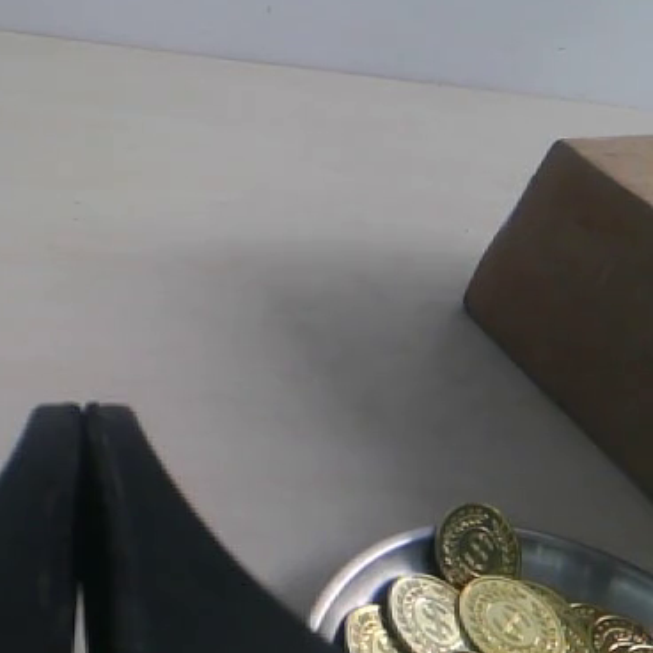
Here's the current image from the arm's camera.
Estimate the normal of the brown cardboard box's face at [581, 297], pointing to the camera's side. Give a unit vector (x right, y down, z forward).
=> (-0.80, 0.13, -0.59)
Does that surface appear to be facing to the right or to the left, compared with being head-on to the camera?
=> to the left
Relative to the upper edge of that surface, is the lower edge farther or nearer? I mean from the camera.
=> farther
